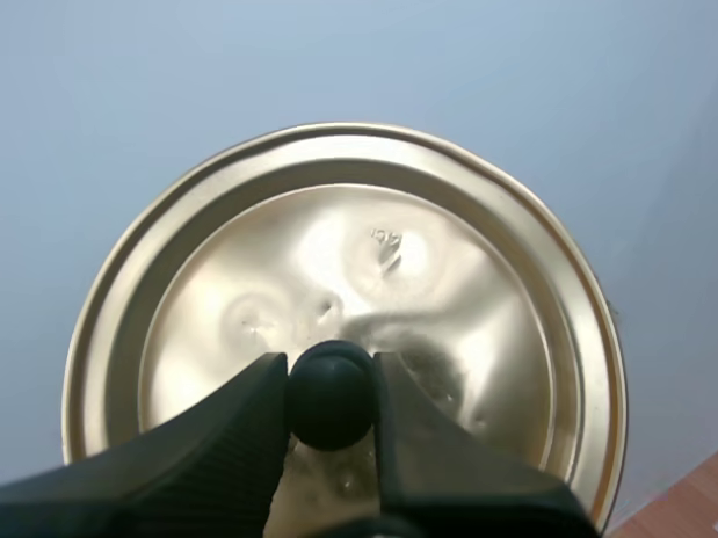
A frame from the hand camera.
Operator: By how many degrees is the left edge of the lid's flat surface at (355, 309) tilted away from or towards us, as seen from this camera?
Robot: 5° away
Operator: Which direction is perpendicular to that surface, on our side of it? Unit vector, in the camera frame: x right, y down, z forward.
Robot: [-0.08, -0.07, -0.99]
